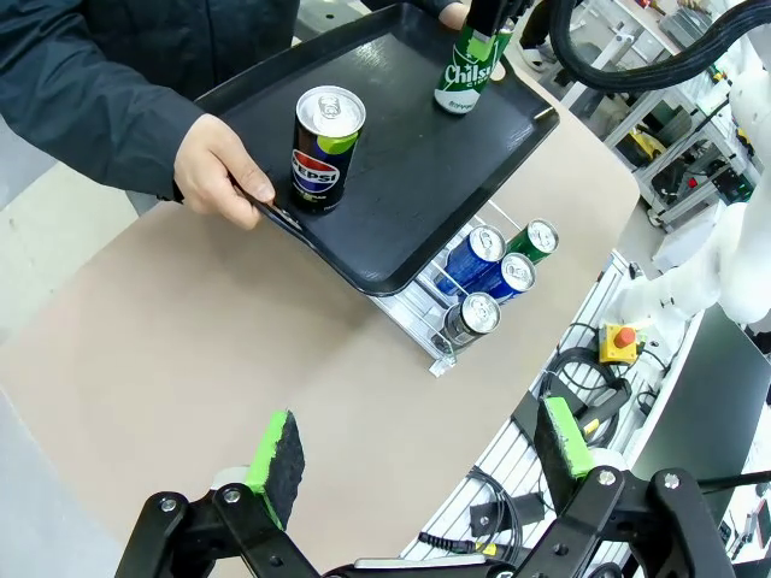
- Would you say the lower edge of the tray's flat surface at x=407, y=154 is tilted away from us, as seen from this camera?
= No.
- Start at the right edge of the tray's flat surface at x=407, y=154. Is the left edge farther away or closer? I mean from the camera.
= Closer.
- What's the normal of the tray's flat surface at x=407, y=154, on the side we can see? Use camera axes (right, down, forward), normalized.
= x=0.22, y=-0.31, z=-0.93
